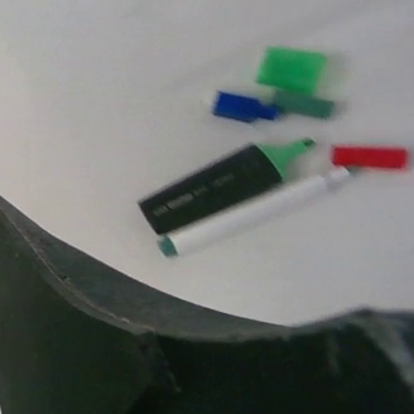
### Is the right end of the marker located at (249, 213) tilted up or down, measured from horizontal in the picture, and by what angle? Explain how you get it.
Ends: right (352, 170); left (161, 251)
Result: Up by 23 degrees.

